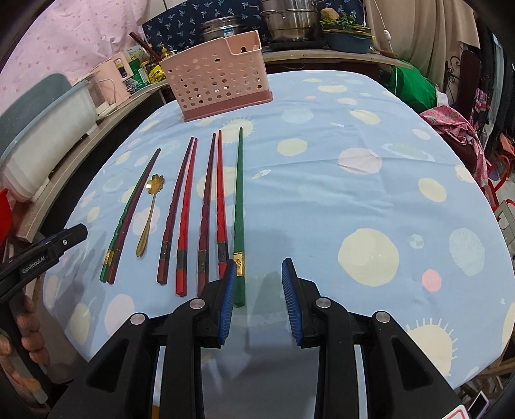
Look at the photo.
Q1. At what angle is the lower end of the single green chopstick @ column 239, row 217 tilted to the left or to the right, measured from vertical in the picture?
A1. 0°

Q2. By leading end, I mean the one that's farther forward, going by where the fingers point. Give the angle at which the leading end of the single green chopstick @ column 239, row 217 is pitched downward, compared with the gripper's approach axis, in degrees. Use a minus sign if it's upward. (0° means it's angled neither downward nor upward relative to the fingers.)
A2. -36

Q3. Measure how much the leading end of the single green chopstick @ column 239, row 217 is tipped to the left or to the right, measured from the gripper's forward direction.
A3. 4° left

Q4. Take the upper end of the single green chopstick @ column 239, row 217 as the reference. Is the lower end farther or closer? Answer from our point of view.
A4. Closer

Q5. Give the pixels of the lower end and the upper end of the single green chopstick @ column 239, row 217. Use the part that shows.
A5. column 240, row 307 and column 240, row 127

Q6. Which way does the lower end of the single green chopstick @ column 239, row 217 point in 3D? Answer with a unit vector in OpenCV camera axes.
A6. [0.06, 0.76, -0.65]

